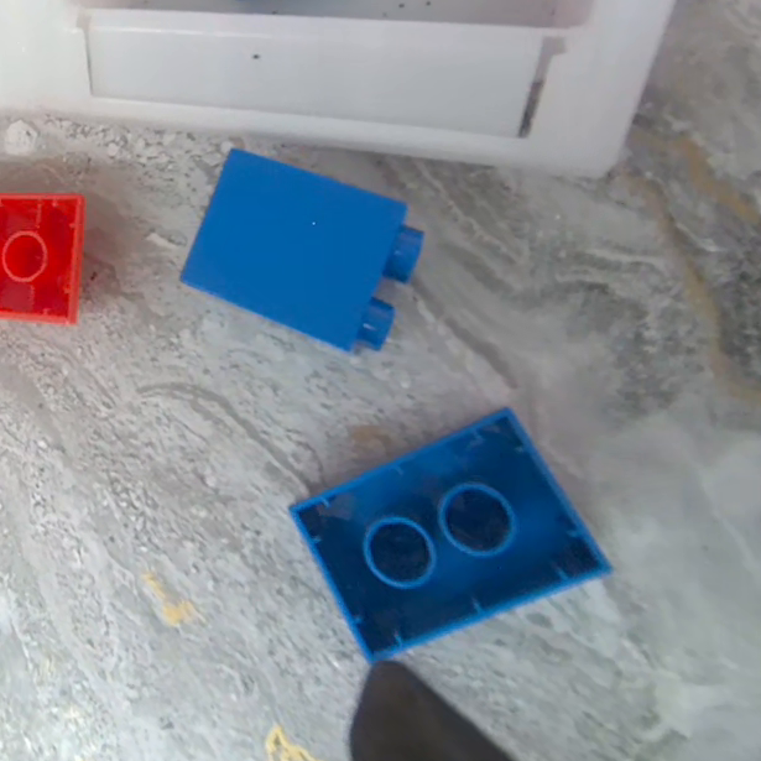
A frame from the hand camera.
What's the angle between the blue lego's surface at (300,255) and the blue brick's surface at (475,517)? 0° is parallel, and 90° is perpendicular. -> 6°.
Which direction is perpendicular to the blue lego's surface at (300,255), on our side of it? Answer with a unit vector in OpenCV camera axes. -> [0.00, -0.03, -1.00]
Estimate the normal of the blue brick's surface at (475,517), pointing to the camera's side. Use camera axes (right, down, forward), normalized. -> [-0.09, -0.08, -0.99]
